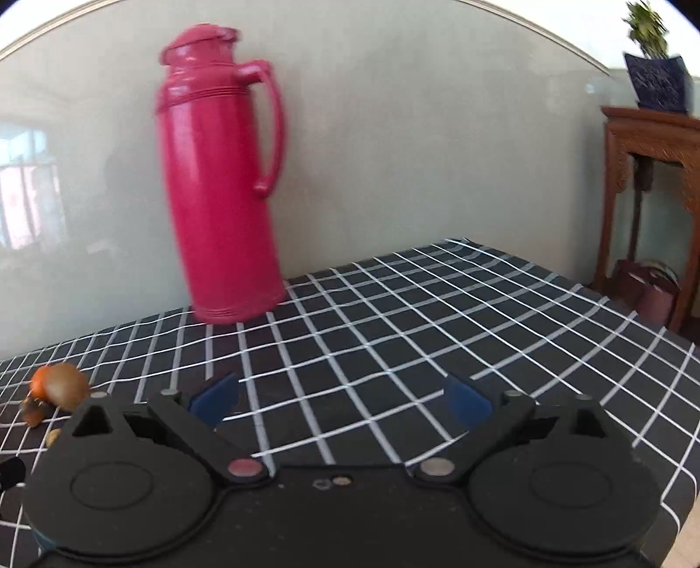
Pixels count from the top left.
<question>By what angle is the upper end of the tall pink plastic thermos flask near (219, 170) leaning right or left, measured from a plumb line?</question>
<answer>4° right</answer>
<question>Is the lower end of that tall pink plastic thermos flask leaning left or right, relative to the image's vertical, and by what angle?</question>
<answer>5° right</answer>
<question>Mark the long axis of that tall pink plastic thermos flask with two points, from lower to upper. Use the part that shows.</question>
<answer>(242, 320) and (214, 22)</answer>
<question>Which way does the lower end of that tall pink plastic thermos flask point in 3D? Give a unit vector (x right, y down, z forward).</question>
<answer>(0.06, 0.94, 0.32)</answer>
